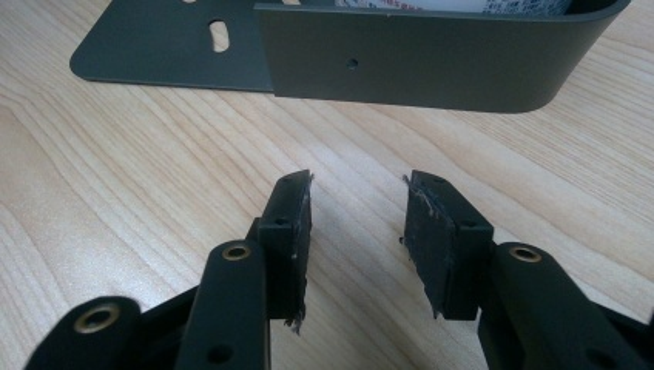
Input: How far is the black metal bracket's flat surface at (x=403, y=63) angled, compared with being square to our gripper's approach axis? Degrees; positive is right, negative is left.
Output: -9
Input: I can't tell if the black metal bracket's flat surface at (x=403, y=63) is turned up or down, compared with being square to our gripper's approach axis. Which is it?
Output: down
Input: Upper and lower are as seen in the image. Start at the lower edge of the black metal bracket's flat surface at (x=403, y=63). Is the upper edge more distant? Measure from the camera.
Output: nope
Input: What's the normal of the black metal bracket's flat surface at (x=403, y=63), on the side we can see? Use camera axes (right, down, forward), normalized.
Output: x=-0.12, y=0.87, z=-0.48
